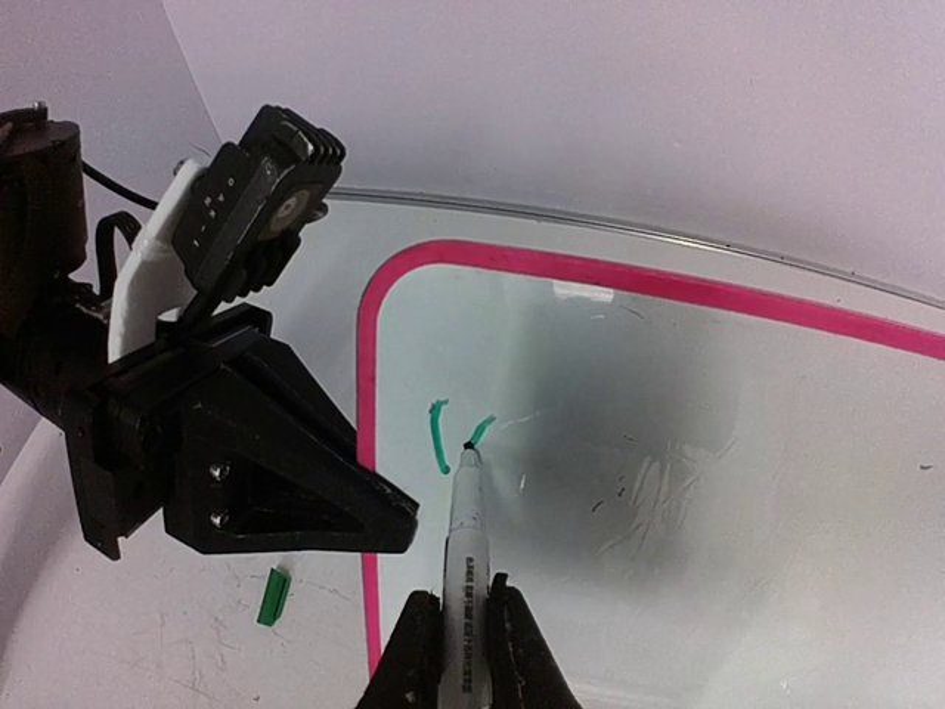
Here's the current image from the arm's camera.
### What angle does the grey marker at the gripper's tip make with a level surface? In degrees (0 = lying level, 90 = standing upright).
29 deg.

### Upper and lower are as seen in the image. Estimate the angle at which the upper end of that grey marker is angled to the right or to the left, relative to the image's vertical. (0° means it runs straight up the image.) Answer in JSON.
{"direction": "right", "degrees": 1}

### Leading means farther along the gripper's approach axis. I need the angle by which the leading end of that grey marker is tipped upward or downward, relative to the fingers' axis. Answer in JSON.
{"direction": "down", "degrees": 3}

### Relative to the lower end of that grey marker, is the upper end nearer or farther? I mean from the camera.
Farther.

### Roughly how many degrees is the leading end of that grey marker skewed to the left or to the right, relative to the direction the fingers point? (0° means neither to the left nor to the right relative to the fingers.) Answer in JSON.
{"direction": "right", "degrees": 1}

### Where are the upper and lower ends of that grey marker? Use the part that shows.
468,439 and 463,708

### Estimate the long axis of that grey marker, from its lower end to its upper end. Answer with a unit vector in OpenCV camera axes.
x=0.00, y=-0.40, z=0.92

